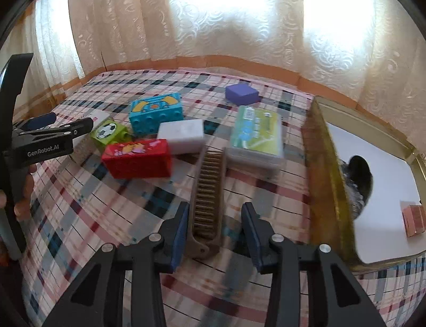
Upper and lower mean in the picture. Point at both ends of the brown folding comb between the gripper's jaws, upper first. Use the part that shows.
(211, 147) and (202, 258)
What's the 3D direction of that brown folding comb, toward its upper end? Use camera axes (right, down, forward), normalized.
x=0.04, y=-0.74, z=0.67
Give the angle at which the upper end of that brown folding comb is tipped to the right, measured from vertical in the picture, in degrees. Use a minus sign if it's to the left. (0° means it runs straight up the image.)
4
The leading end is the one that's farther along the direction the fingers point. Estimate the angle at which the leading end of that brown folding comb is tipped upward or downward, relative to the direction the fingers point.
upward by 33 degrees
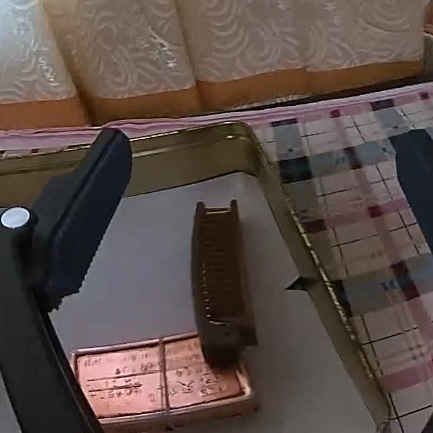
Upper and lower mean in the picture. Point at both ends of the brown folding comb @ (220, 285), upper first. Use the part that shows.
(216, 200) and (226, 368)
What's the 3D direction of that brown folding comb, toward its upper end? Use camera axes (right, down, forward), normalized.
x=-0.02, y=-0.63, z=0.78
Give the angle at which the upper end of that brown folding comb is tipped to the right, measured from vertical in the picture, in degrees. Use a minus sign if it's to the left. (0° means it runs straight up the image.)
-3
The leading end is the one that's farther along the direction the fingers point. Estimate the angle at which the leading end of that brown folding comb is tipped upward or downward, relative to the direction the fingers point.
downward by 2 degrees
